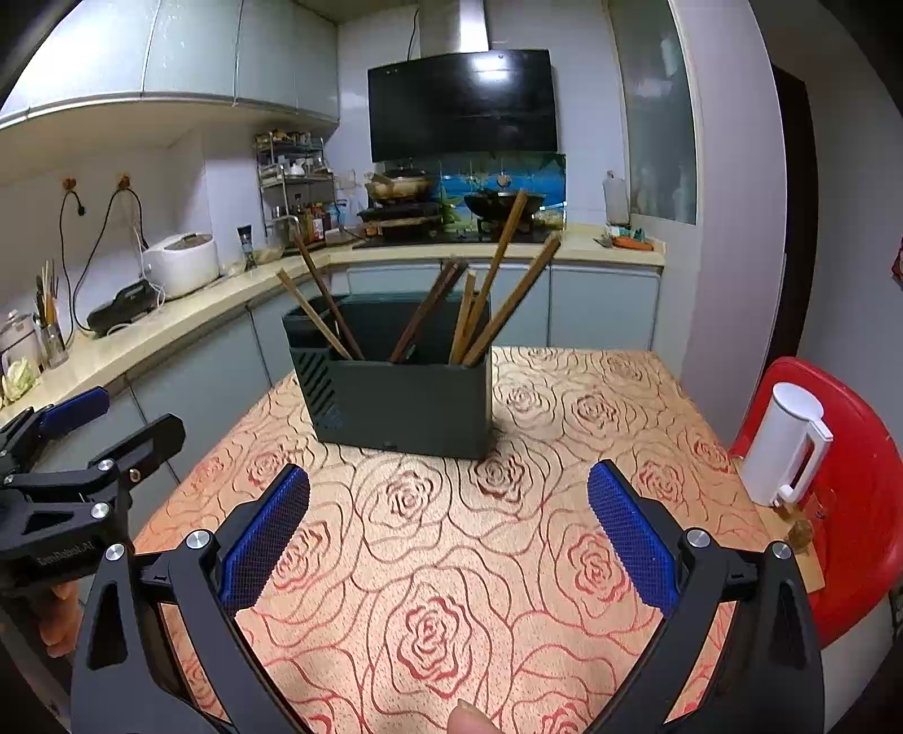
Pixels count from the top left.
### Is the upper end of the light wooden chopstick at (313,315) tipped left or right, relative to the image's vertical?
left

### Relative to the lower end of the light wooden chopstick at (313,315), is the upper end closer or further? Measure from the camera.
closer

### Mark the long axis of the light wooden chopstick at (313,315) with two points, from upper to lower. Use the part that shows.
(278,270) and (349,360)

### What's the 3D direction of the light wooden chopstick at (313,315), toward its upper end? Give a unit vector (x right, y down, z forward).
(-0.39, -0.65, -0.65)

